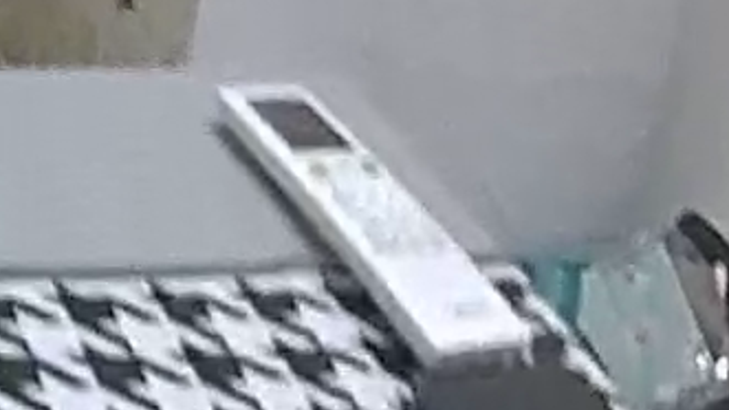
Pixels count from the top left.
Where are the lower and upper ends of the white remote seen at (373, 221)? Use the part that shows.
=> (506, 374) and (230, 74)
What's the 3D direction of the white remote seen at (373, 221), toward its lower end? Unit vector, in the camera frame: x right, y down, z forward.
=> (0.53, 0.50, -0.69)
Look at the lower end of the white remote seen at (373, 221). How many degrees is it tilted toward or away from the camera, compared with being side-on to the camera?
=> 44 degrees toward.
